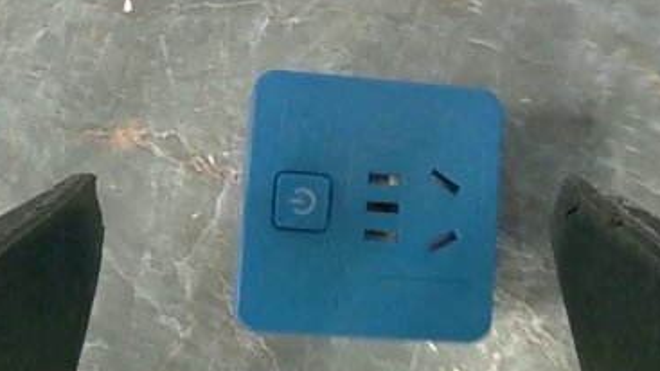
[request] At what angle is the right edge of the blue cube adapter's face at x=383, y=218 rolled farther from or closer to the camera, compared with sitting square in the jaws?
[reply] 7 degrees farther from the camera
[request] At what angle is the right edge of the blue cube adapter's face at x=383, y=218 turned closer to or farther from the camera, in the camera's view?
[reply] 11 degrees farther from the camera
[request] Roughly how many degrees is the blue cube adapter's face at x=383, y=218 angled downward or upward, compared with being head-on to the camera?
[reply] 2 degrees downward
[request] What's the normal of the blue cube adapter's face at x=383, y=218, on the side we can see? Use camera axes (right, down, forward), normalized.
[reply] [0.12, -0.01, -0.99]
